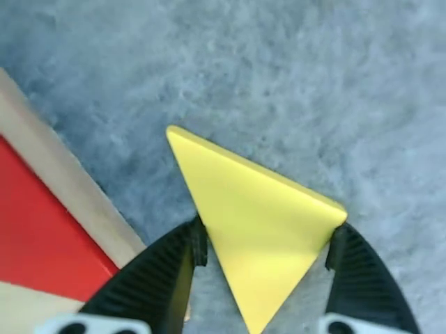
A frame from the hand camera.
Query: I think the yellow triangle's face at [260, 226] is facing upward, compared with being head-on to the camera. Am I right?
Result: no
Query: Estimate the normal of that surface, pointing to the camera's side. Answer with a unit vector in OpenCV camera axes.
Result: (-0.14, 0.41, -0.90)
